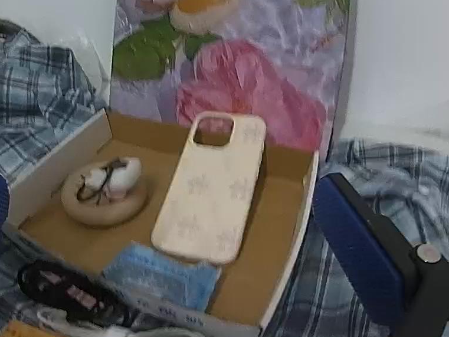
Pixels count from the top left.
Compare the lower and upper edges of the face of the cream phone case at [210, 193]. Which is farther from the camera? the upper edge
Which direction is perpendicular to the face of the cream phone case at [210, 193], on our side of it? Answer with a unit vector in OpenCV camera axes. [-0.09, -0.50, -0.86]
